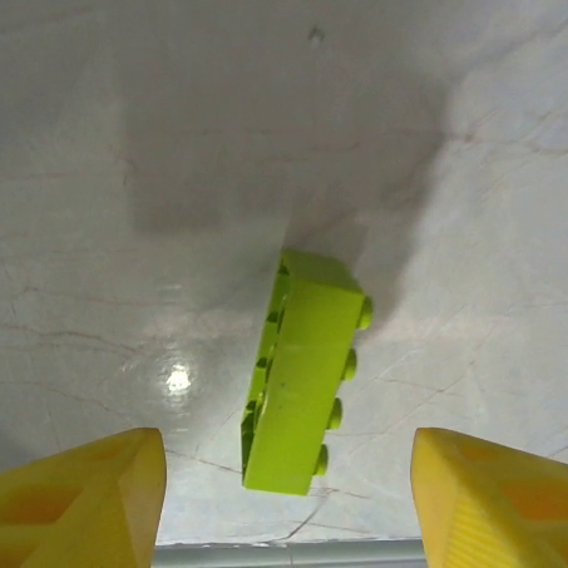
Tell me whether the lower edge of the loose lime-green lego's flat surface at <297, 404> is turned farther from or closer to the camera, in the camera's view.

Farther

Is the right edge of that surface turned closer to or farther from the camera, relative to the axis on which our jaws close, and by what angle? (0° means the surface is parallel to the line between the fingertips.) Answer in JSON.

{"direction": "farther", "degrees": 1}

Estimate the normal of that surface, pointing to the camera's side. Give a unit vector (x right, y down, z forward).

x=0.02, y=0.30, z=-0.95

